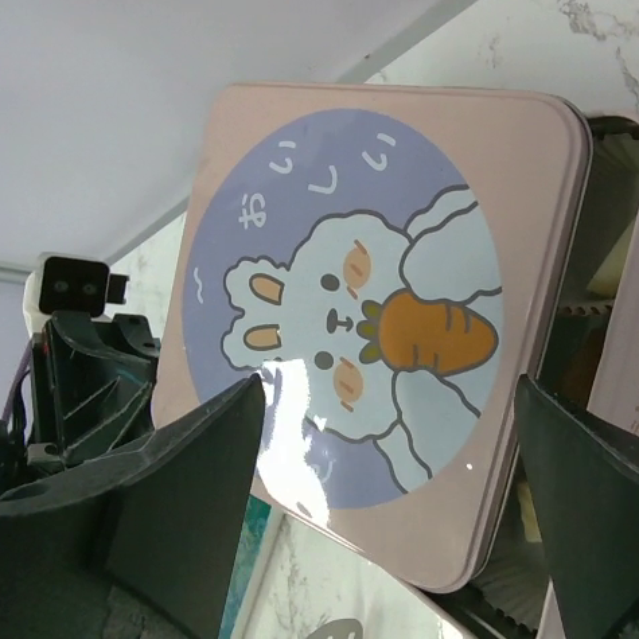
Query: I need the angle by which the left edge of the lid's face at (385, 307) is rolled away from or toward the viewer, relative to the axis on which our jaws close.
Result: 32° away from the viewer
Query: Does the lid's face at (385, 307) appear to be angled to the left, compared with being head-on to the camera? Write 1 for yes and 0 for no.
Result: 1
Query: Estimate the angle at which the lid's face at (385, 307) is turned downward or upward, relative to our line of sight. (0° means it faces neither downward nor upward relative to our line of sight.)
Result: 0°
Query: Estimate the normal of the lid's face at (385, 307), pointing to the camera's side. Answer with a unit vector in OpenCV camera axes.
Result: (-0.64, 0.02, -0.77)
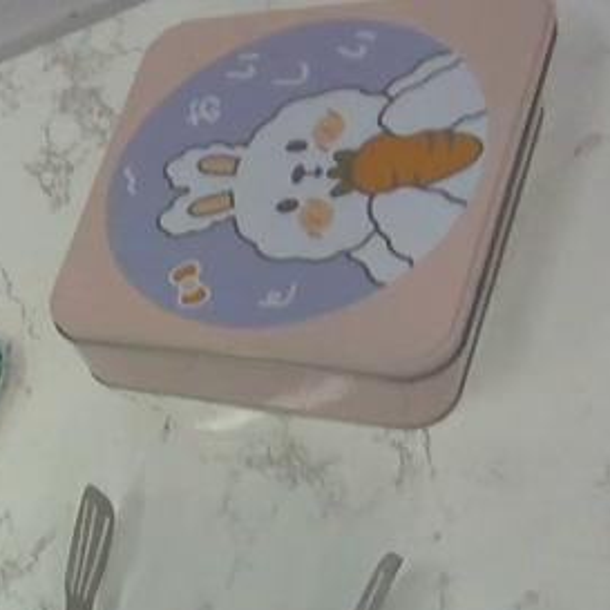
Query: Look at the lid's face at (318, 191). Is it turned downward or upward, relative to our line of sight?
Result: upward
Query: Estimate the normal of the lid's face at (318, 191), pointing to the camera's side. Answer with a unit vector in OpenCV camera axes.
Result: (-0.15, -0.52, -0.84)
